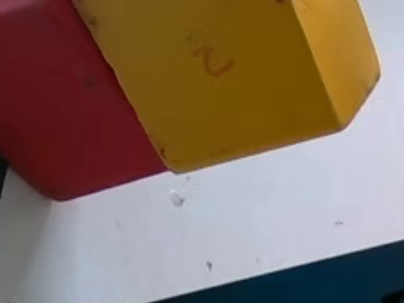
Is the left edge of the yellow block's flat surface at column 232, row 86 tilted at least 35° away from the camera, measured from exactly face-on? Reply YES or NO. NO
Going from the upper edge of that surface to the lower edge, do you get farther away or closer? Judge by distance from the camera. farther away
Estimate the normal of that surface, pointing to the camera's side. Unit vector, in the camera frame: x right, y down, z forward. (-0.35, 0.50, -0.80)
